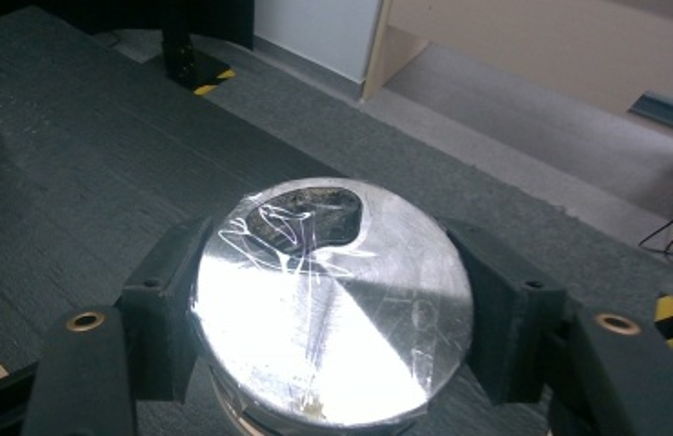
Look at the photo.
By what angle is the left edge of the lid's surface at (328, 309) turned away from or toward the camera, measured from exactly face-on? 7° toward.
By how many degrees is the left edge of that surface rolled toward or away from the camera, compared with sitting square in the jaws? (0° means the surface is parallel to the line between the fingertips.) 1° toward.
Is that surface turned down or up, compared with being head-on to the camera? Up.
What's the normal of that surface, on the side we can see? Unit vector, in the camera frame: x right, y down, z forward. [0.12, -0.59, -0.80]
